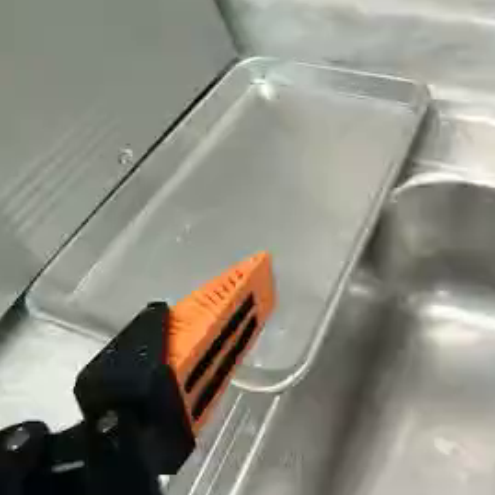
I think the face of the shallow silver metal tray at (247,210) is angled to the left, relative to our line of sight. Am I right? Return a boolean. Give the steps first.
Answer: Normal (right, down, forward): (-0.34, -0.50, -0.80)
Result: True
